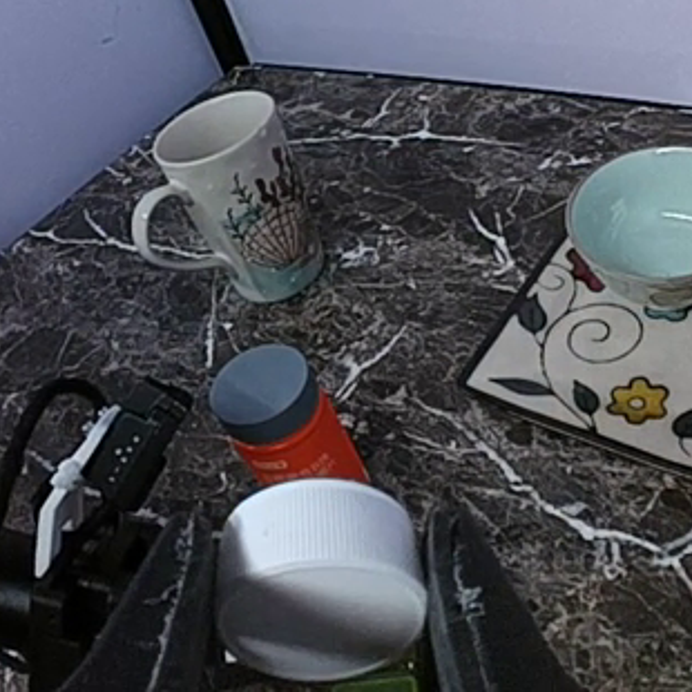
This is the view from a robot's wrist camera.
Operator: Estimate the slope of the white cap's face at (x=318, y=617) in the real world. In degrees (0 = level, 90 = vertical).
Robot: 75°
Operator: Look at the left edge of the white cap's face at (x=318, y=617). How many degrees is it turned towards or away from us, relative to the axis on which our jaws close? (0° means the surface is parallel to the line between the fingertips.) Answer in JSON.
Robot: {"direction": "towards", "degrees": 3}
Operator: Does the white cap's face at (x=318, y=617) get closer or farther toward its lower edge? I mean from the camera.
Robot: farther
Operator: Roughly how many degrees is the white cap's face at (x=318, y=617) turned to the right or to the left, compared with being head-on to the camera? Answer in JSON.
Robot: {"direction": "right", "degrees": 4}
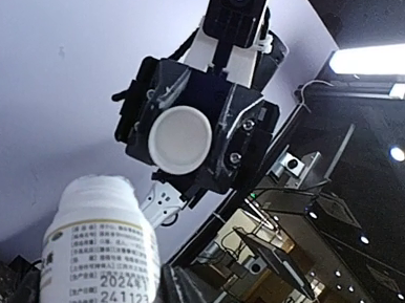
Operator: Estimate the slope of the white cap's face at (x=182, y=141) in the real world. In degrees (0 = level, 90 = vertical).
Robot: 63°
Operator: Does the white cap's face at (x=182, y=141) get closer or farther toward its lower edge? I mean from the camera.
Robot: farther
